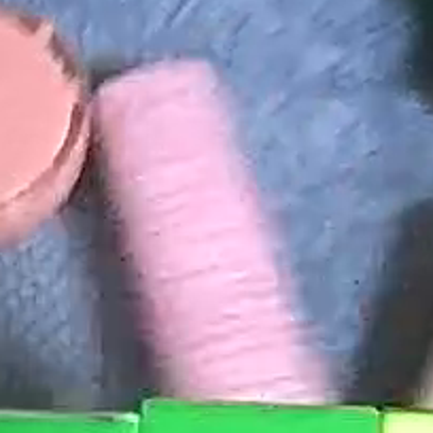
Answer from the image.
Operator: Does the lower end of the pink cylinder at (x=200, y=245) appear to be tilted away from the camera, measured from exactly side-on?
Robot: No
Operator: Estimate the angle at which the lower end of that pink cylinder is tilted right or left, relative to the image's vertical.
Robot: 17 degrees right
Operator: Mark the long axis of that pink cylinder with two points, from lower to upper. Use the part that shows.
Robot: (x=257, y=426) and (x=143, y=64)
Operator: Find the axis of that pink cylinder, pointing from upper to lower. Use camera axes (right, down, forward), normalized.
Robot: (0.28, 0.89, -0.35)
